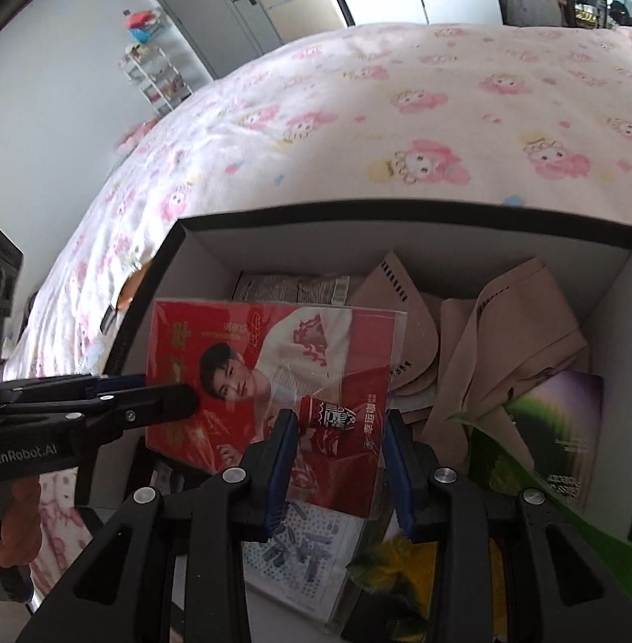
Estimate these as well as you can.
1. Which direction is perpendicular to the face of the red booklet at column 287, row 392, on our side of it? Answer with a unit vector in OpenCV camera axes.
x=-0.37, y=-0.14, z=-0.92
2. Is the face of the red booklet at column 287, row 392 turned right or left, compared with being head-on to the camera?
left
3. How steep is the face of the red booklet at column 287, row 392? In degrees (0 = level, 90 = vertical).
16°
